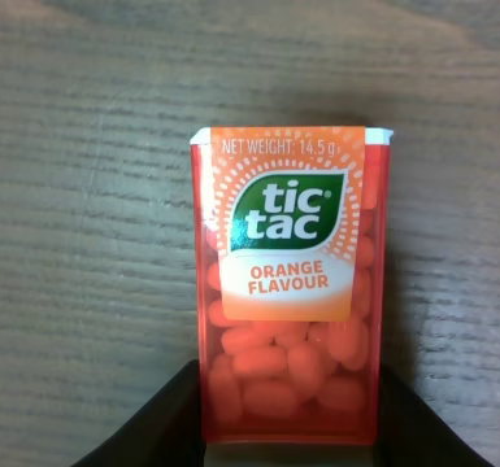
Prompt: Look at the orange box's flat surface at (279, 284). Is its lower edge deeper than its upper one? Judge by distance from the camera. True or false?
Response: True.

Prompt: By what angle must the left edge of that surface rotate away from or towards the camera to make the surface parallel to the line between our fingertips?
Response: Turn it away from the camera by 1 deg.

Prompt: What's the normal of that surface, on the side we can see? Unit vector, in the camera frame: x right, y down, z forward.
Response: [-0.12, 0.13, -0.98]

